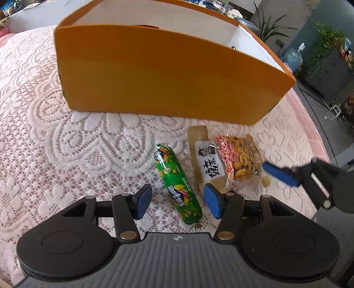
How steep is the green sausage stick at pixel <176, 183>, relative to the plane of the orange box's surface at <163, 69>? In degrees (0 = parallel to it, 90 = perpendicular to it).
72 degrees
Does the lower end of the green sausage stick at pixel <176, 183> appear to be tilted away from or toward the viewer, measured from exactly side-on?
Toward
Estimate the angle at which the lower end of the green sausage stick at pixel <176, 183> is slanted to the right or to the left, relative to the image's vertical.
Right by 25 degrees
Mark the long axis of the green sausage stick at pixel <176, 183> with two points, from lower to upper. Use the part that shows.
<195, 223> and <158, 143>
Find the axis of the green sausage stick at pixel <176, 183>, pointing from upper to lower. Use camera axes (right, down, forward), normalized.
x=0.41, y=0.84, z=-0.36
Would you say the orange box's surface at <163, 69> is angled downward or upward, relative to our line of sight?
Down
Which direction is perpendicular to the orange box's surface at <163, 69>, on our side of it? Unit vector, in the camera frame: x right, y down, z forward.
x=0.12, y=0.87, z=-0.48
